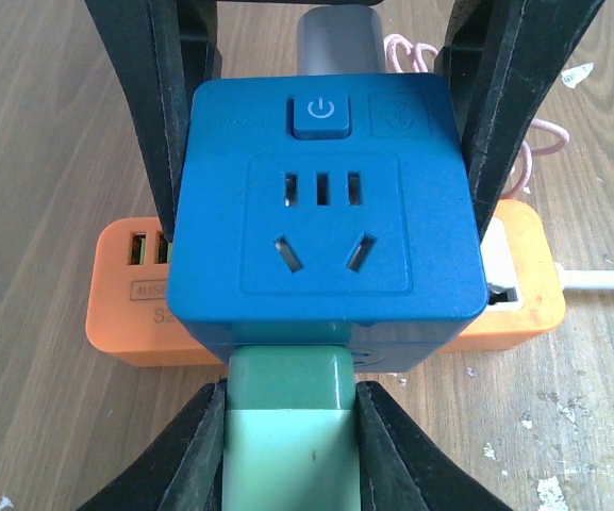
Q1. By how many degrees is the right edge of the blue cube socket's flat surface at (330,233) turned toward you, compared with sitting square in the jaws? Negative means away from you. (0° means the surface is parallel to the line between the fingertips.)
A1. 2

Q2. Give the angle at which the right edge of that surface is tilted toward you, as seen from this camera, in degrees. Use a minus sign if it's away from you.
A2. -3

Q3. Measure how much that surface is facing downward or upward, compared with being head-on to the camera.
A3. up by 28 deg

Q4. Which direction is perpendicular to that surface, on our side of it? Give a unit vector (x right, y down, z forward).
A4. (-0.01, -0.42, -0.91)

